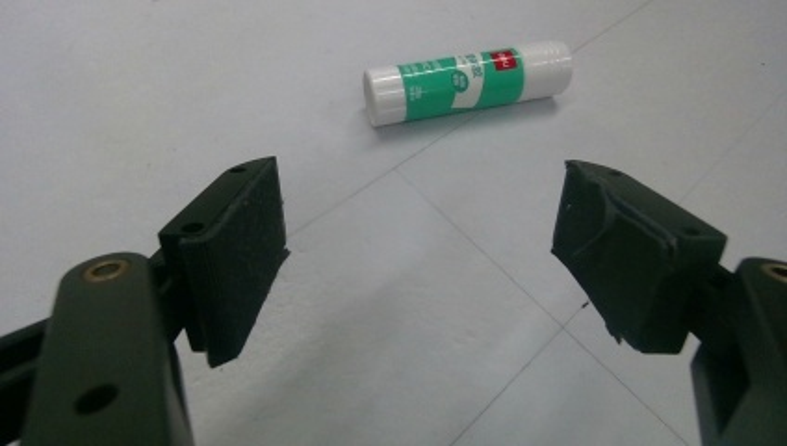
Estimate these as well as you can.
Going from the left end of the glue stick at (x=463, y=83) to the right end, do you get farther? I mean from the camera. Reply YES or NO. YES
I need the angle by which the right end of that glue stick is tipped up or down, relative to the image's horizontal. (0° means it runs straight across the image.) 10° up
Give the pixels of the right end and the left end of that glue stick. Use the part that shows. (x=571, y=65) and (x=365, y=100)
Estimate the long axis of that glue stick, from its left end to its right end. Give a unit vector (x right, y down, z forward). (0.97, -0.21, 0.14)
